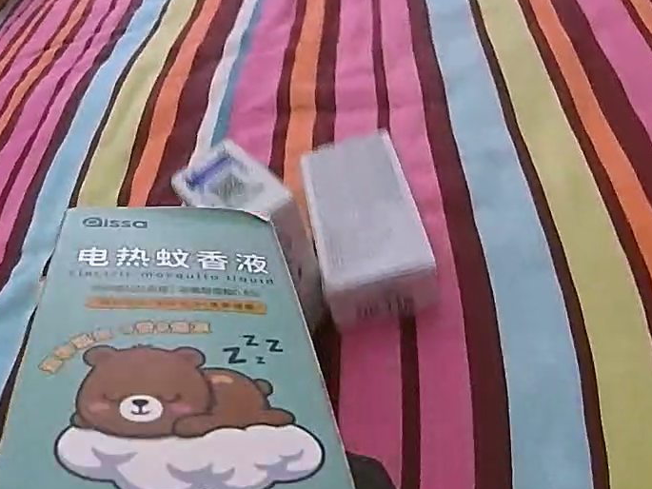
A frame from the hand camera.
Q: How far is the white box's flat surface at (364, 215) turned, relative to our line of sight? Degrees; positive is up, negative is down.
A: 41
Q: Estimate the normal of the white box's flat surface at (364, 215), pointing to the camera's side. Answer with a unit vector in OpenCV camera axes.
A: (-0.17, -0.61, -0.77)
